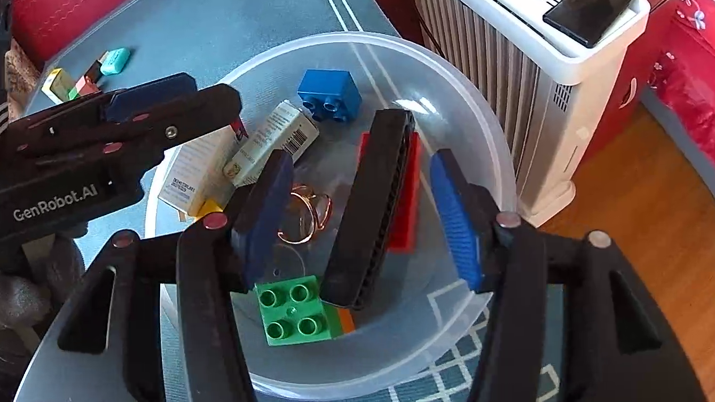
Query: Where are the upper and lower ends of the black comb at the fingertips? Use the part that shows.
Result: (398, 108) and (343, 308)
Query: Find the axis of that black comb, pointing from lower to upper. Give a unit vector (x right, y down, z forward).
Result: (0.26, -0.88, 0.39)
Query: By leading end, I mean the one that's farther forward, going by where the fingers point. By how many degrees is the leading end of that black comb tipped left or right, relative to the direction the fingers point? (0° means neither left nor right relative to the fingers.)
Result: Right by 17 degrees
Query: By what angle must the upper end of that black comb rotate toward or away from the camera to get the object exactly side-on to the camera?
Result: Turn it toward the camera by 25 degrees
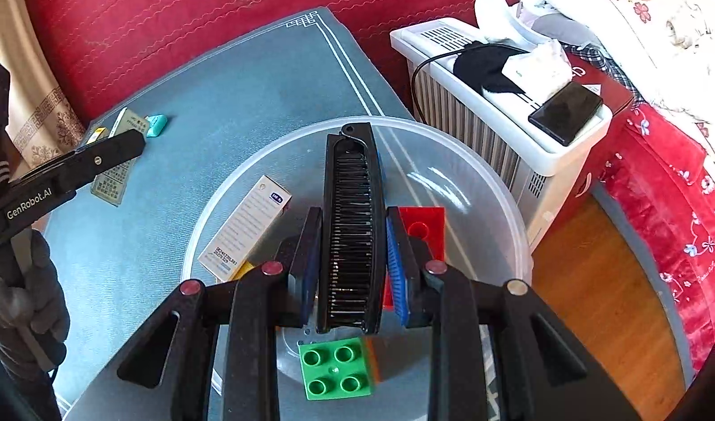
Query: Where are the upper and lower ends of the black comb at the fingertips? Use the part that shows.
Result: (356, 123) and (350, 334)
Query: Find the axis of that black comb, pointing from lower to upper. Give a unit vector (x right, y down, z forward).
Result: (0.02, -0.92, 0.40)
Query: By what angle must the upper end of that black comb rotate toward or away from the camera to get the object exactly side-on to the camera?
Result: Turn it toward the camera by 23 degrees
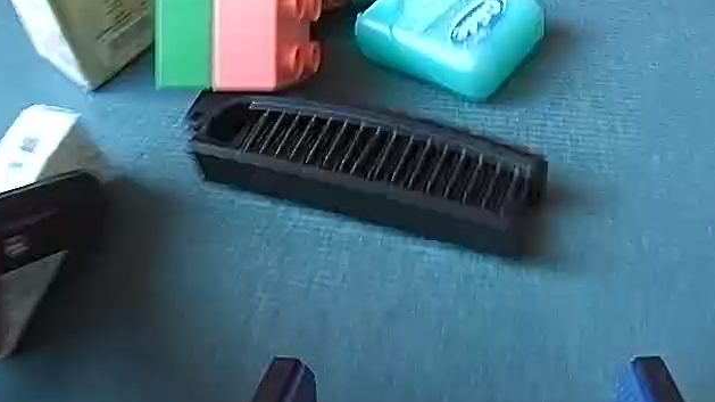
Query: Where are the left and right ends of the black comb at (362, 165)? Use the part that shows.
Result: (186, 122) and (539, 208)
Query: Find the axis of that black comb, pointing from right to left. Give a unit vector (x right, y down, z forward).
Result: (-0.89, -0.23, 0.38)
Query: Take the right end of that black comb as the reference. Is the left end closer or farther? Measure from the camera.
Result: Farther
